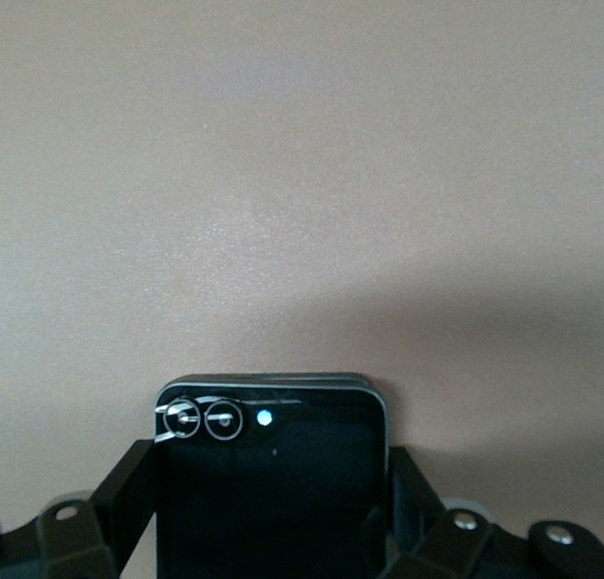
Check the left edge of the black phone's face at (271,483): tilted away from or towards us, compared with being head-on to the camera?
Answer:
Away
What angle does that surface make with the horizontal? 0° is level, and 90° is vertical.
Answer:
3°
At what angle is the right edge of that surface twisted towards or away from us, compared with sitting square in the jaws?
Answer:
7° towards
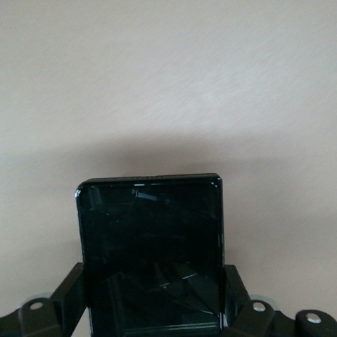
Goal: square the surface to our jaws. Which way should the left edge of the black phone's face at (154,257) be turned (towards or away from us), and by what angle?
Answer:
0°
